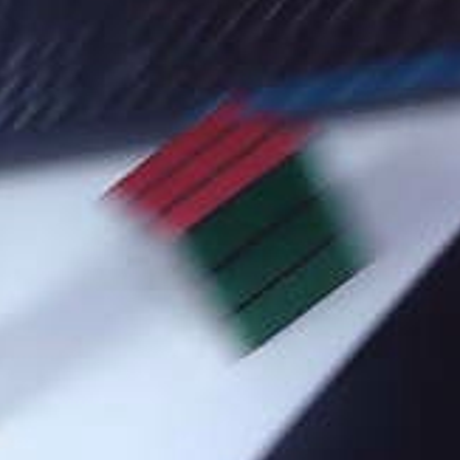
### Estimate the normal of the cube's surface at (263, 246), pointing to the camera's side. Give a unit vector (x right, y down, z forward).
[0.53, 0.29, -0.80]

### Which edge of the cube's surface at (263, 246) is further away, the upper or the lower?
The lower edge

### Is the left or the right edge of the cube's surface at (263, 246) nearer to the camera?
The left edge

